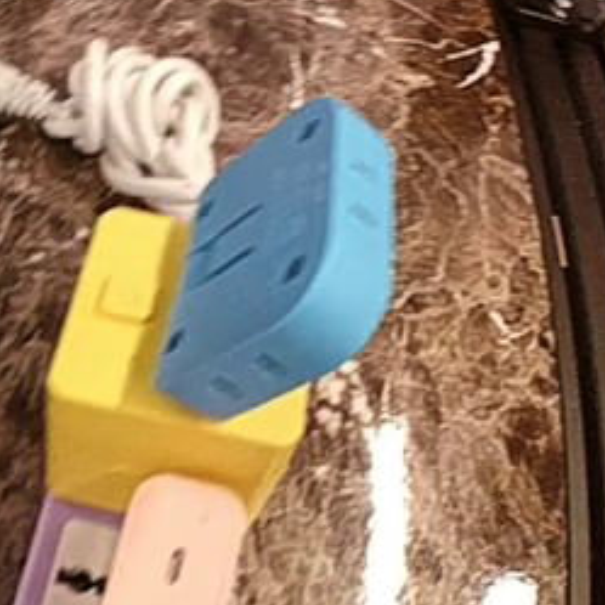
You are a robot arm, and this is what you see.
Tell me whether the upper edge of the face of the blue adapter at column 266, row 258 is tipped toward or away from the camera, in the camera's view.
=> away from the camera
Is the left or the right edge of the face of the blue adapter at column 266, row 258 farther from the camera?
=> the left edge
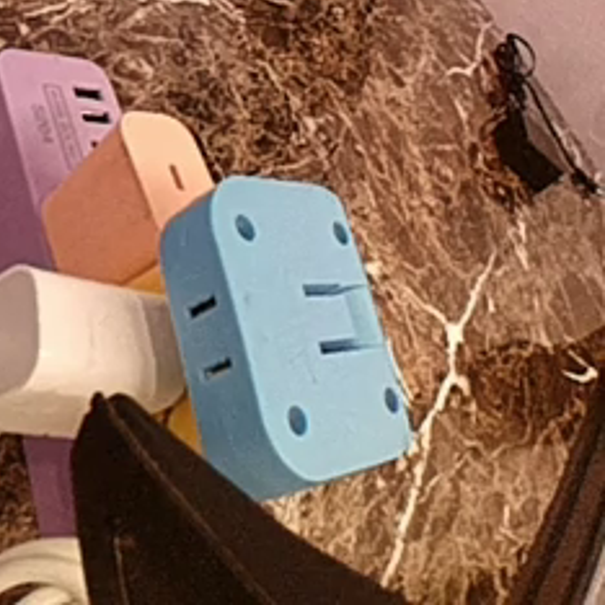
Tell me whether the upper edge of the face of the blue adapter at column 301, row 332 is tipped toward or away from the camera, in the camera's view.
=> away from the camera
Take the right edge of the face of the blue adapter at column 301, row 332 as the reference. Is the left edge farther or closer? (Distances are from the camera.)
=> closer
